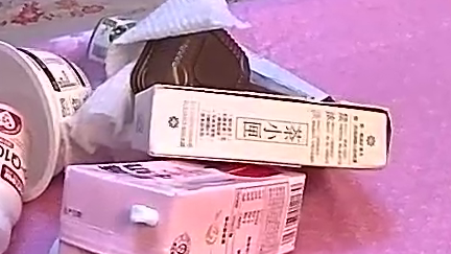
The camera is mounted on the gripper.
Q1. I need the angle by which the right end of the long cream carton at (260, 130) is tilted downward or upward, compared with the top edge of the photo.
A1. down by 7°

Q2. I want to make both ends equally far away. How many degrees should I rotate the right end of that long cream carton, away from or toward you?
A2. turn it toward me by 19°

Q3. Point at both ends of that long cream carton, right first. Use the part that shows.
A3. (389, 145) and (132, 116)

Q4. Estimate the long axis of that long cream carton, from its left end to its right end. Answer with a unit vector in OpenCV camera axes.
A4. [0.96, 0.11, 0.26]

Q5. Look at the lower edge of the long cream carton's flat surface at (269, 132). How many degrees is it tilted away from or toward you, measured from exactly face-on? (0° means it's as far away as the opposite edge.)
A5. toward by 6°

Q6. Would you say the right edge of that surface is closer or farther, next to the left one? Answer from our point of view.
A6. farther

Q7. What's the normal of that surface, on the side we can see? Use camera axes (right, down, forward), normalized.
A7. [0.26, -0.11, -0.96]

